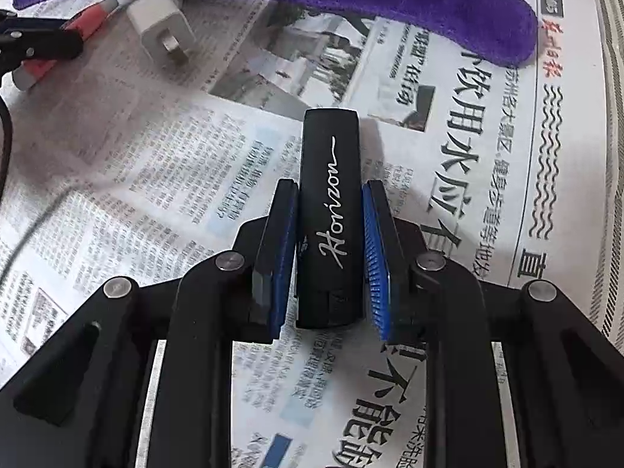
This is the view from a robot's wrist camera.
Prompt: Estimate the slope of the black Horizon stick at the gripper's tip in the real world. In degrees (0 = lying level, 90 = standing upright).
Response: 2 degrees

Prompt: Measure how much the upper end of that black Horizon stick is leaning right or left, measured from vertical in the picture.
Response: 0 degrees

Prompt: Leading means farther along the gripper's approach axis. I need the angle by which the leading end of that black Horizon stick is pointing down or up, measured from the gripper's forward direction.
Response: 43 degrees up

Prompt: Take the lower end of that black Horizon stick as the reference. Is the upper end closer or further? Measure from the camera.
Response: Further

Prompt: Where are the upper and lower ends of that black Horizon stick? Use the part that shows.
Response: column 331, row 108 and column 330, row 329

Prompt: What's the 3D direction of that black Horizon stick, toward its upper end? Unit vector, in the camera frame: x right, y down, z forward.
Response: x=0.02, y=-0.98, z=0.19

